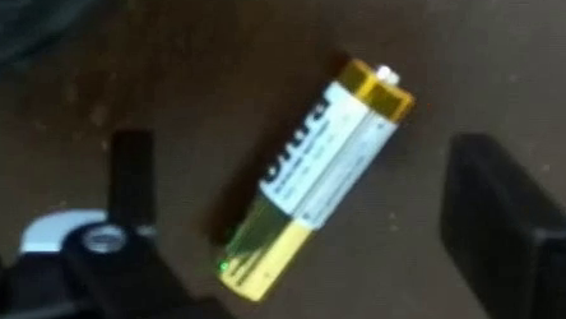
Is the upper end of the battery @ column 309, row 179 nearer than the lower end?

Yes.

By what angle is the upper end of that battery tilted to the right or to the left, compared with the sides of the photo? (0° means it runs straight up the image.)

35 degrees right.

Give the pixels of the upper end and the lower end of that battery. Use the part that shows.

column 388, row 67 and column 231, row 289

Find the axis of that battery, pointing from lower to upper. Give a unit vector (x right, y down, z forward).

(0.56, -0.81, -0.15)

